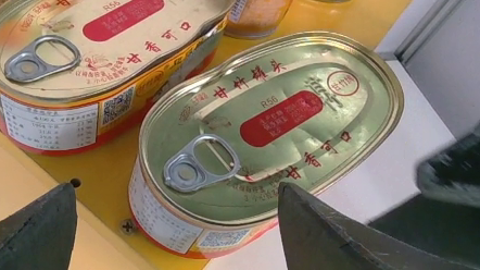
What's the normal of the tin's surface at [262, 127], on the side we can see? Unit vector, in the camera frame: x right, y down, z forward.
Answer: [0.30, -0.55, -0.78]
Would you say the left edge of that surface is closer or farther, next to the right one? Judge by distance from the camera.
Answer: Closer
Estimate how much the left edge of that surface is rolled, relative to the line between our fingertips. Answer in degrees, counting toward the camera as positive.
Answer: 12
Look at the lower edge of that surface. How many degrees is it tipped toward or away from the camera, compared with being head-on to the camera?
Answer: Toward the camera by 37°
